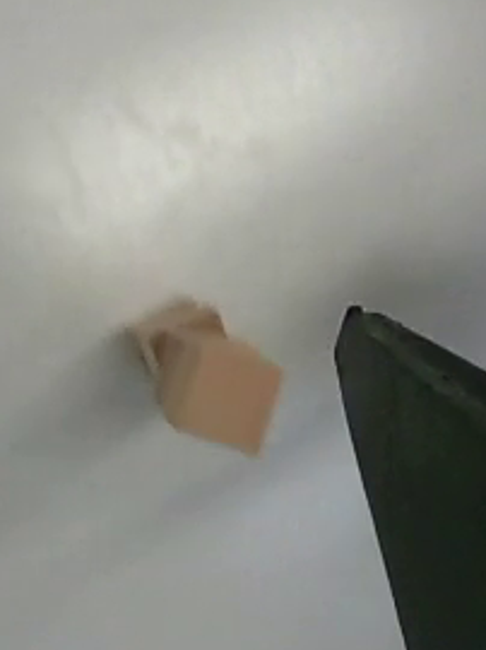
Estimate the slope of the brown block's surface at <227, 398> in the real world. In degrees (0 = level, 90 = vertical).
3 degrees
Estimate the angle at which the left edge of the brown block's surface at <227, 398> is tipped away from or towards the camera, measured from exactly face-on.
Towards the camera by 12 degrees
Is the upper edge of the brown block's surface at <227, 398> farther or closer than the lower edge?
Closer
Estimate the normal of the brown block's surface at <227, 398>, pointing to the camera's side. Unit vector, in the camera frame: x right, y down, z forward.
[0.22, 0.12, -0.97]
